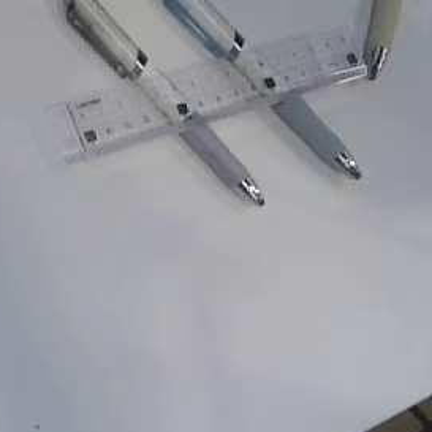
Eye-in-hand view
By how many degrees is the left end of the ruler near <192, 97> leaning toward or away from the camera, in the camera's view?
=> toward by 36 deg
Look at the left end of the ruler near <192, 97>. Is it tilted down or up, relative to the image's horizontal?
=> down
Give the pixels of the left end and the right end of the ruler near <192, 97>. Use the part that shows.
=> <44, 141> and <363, 46>
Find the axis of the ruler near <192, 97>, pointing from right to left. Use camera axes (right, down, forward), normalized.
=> [-0.78, 0.25, -0.57]
